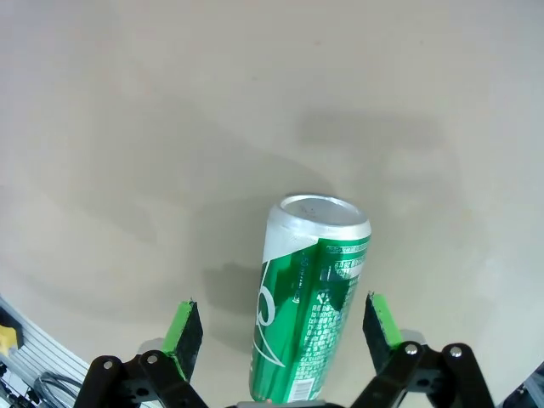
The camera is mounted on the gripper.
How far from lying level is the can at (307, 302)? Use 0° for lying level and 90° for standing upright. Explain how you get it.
Ends: upper (329, 196); lower (281, 407)
Axis, lower to upper (right, down, forward): (0.15, -0.96, -0.22)
Up: (-0.08, 0.28, -0.96)
Result: 4°
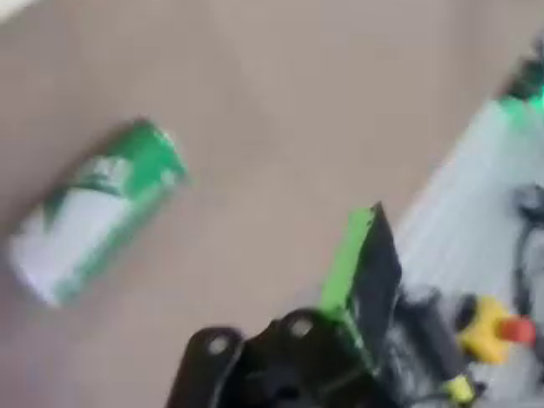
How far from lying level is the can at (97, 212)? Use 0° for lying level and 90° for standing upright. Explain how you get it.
Ends: upper (170, 139); lower (28, 287)
Axis, lower to upper (right, down, forward): (0.60, -0.69, 0.40)
Up: (0.57, 0.03, -0.82)
Result: 1°
